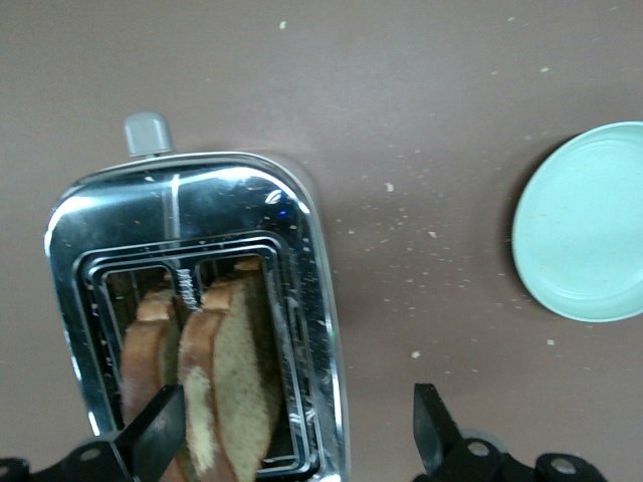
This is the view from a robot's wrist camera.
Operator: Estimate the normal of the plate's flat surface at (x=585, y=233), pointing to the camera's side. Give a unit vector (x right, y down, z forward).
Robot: (0.03, 0.21, -0.98)
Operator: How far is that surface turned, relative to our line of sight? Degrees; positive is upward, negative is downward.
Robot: -14
